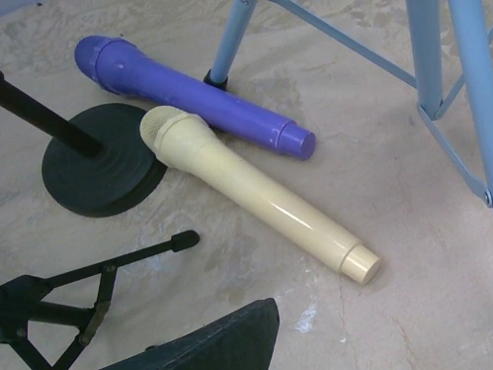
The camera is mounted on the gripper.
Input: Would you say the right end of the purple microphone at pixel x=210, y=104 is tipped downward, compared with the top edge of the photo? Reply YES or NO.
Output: YES
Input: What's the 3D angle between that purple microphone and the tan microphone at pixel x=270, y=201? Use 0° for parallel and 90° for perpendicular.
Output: 10 deg
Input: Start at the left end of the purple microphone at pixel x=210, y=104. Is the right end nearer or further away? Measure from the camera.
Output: nearer
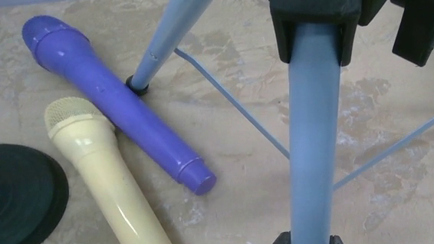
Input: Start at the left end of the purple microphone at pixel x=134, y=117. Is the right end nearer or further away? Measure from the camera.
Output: nearer
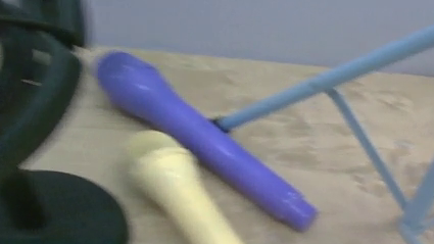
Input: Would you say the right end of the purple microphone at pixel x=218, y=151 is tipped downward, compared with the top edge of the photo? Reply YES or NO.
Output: YES
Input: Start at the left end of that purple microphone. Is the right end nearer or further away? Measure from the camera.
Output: nearer
